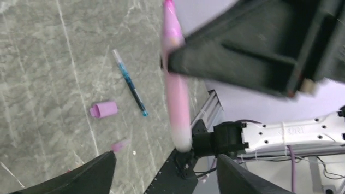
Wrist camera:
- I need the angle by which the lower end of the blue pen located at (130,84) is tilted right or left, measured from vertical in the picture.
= Right by 26 degrees
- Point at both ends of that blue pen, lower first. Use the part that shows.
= (146,116) and (113,49)
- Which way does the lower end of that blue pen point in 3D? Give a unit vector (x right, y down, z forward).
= (0.40, 0.91, 0.13)
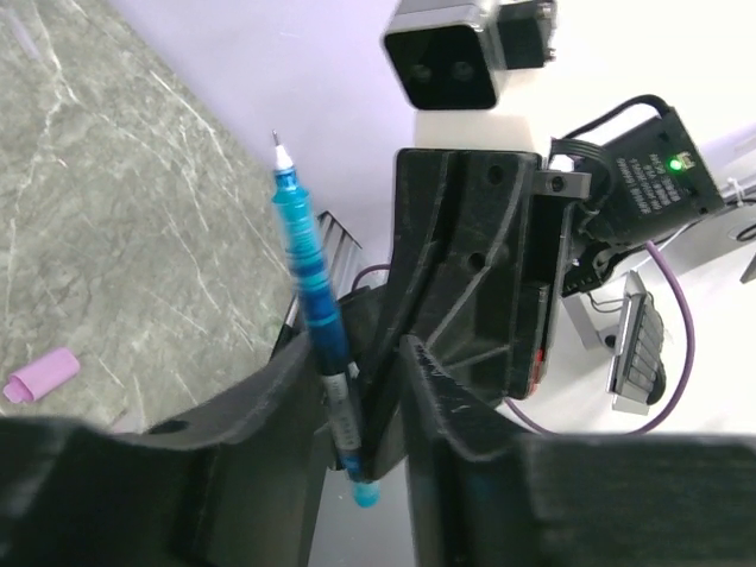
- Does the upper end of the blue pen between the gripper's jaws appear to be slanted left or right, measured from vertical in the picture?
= Left
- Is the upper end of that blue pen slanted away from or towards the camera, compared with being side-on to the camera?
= Towards
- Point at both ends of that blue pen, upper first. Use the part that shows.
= (278,130) and (366,506)
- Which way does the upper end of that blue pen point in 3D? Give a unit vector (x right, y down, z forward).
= (-0.13, -0.85, -0.51)
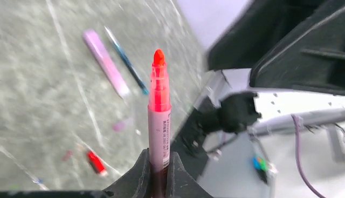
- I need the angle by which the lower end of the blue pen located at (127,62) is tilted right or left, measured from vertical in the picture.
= Right by 32 degrees
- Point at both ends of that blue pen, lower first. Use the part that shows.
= (147,94) and (104,26)
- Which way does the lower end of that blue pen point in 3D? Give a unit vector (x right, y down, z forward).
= (0.51, 0.84, 0.16)
